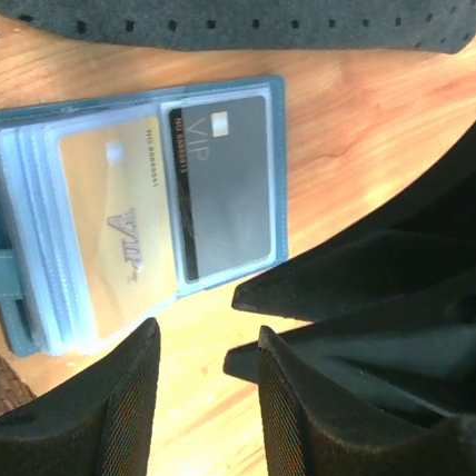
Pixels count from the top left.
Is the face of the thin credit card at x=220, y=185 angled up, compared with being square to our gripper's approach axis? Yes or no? yes
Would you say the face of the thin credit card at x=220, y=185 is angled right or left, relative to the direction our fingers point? right
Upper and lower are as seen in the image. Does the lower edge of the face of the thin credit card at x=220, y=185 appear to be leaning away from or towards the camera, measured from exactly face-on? away from the camera
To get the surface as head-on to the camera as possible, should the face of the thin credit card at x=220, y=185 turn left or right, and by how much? turn it 34° left
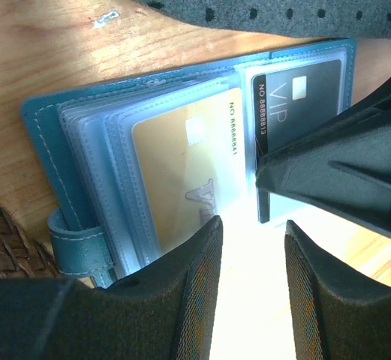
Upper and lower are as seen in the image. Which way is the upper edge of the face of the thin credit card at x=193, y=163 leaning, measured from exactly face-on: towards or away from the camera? towards the camera
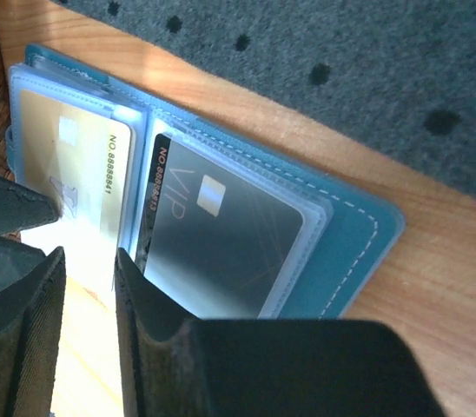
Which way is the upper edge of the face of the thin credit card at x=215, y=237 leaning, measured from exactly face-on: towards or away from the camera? towards the camera
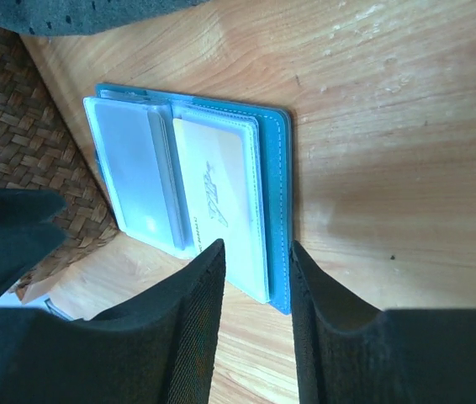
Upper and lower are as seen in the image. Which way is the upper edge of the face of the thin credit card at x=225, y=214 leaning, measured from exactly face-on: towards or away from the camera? towards the camera
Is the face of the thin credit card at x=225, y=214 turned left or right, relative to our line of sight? left
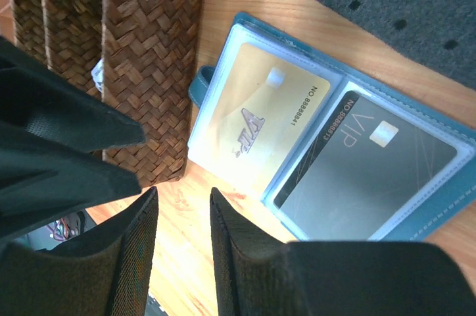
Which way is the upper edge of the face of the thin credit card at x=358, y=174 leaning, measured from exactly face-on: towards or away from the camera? towards the camera
